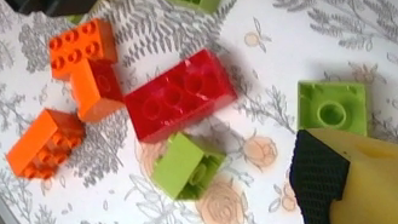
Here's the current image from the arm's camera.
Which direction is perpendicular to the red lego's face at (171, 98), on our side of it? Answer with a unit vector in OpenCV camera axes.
[-0.36, -0.12, -0.92]
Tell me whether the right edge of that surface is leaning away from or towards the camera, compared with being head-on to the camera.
towards
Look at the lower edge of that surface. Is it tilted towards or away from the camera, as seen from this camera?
towards
